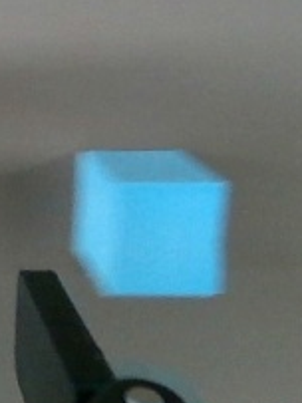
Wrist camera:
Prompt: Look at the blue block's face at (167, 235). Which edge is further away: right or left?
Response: The right edge

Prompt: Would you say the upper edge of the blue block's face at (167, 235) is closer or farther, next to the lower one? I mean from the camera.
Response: Closer

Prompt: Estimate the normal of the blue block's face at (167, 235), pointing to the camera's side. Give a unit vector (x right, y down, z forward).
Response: x=0.30, y=0.23, z=-0.92

